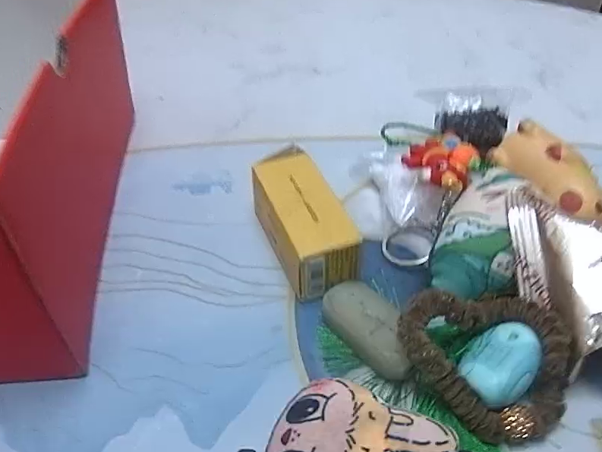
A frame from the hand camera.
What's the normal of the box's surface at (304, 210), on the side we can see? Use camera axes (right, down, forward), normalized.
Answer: [0.00, -0.72, -0.69]
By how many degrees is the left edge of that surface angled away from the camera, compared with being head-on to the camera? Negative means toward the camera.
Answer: -1
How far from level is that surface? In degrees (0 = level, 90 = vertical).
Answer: 0 degrees.
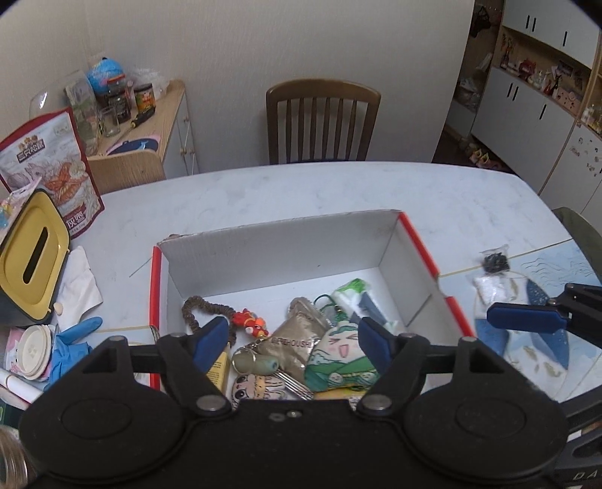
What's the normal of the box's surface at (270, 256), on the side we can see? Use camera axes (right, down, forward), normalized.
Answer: [0.25, 0.69, -0.68]
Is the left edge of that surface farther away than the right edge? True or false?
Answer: False.
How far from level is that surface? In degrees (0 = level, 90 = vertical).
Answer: 87 degrees.
